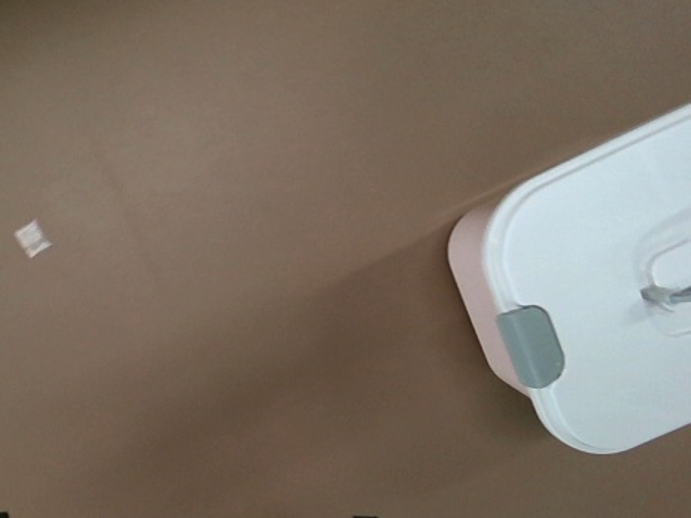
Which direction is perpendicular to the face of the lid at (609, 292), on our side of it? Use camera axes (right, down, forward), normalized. (0.26, 0.04, -0.96)
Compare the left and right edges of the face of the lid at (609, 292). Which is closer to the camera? The left edge
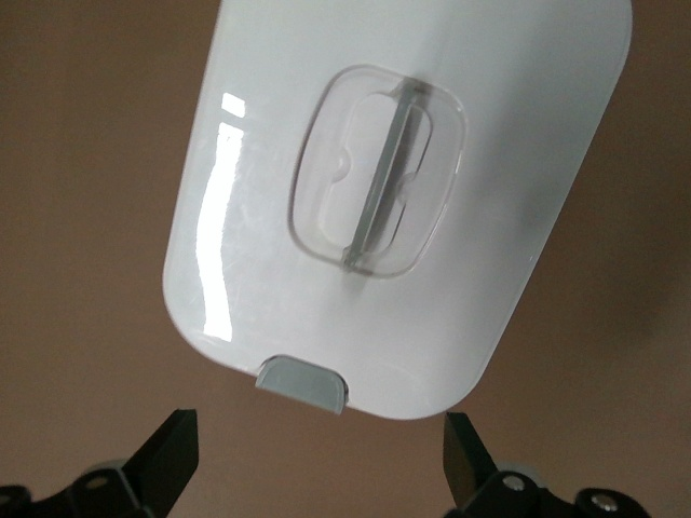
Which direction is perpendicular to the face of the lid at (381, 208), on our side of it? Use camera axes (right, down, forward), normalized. (-0.06, 0.21, -0.98)
